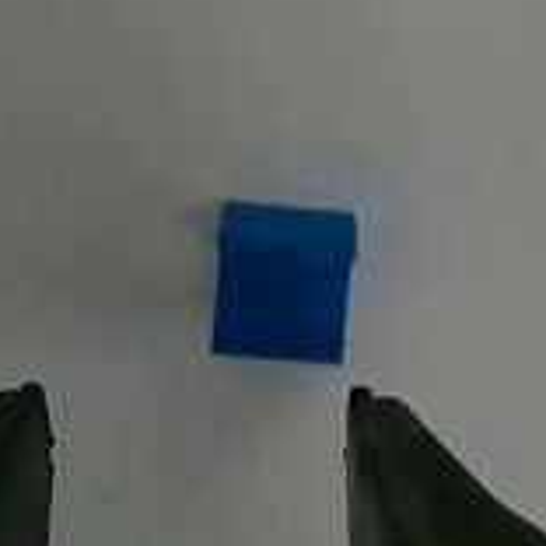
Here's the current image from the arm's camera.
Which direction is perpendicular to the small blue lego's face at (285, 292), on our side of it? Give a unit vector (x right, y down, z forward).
x=0.02, y=0.43, z=-0.90
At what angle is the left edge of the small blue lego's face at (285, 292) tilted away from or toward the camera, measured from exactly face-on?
2° toward
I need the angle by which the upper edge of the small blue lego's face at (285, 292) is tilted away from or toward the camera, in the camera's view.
26° toward
